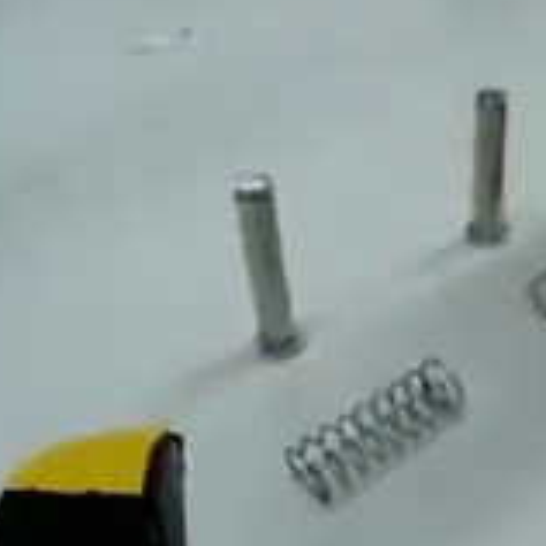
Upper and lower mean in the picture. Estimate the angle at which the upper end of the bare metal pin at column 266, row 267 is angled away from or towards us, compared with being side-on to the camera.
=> towards by 35°
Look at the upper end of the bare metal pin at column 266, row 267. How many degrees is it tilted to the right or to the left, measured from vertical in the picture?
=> left by 10°
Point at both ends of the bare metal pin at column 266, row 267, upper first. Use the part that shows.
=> column 251, row 176 and column 284, row 357
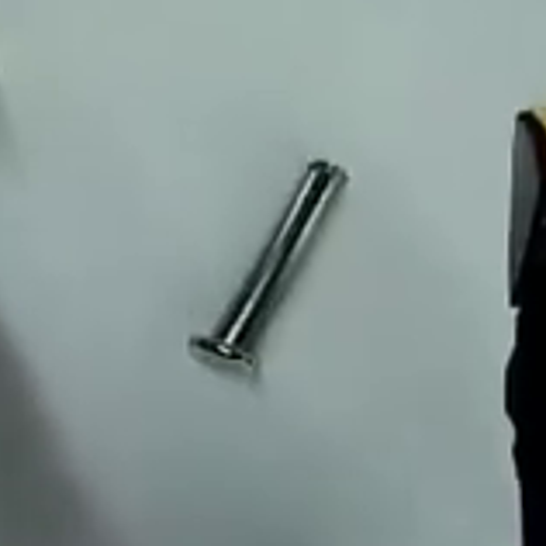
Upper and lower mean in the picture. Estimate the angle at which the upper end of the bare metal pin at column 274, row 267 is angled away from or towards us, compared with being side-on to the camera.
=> away by 16°
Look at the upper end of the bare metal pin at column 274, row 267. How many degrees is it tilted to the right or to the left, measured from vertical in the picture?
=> right by 28°
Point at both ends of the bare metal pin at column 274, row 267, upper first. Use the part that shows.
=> column 328, row 162 and column 216, row 368
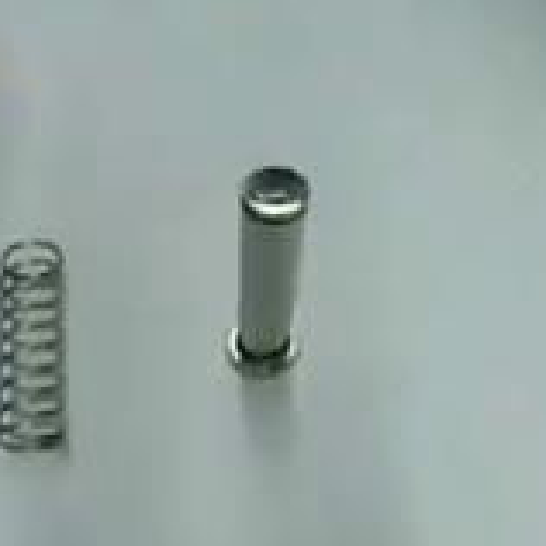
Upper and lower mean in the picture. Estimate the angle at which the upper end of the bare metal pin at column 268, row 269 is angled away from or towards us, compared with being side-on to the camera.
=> towards by 57°
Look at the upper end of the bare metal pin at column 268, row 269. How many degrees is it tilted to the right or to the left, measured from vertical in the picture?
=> right by 4°
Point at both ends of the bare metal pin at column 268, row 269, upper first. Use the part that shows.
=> column 275, row 166 and column 261, row 372
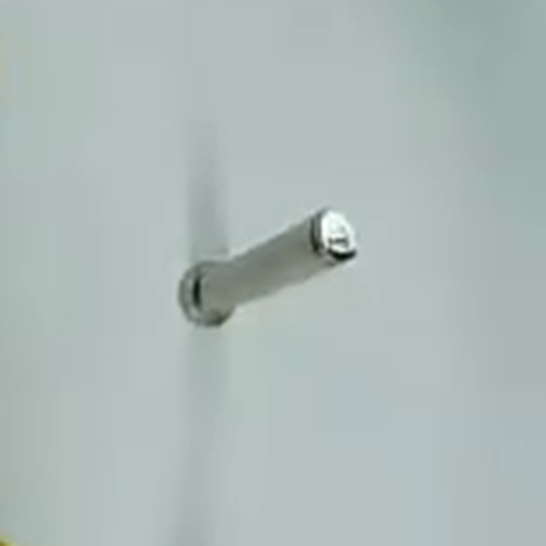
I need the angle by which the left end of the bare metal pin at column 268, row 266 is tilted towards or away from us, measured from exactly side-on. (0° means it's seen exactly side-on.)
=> away by 55°
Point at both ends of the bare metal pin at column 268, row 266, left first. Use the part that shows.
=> column 181, row 305 and column 353, row 225
